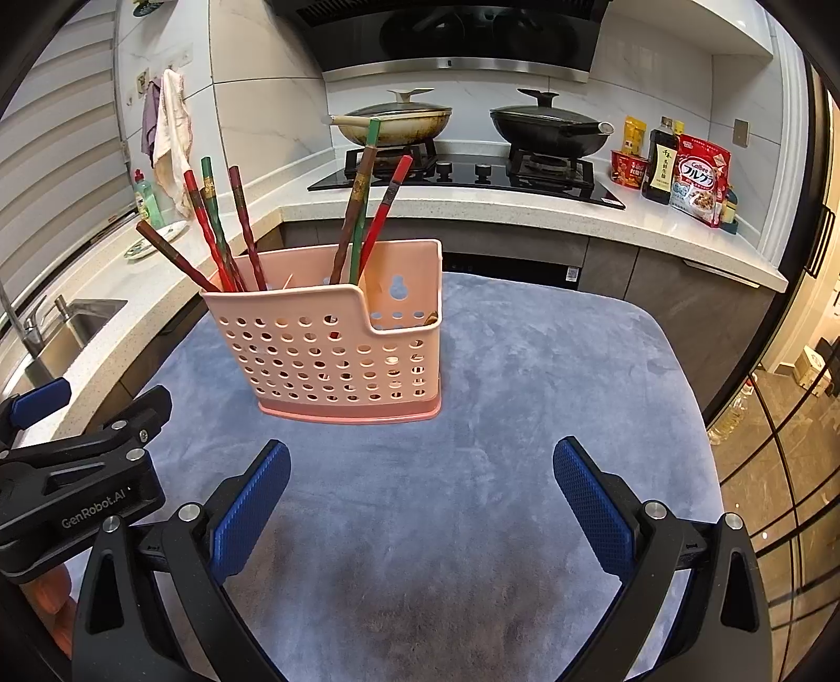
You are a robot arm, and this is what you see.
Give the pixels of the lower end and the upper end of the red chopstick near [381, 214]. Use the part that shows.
[356, 276] and [409, 155]

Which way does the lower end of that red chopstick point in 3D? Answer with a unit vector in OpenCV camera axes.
[-0.41, 0.83, 0.39]

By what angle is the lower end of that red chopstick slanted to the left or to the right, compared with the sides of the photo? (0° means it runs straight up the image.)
Left by 24°.

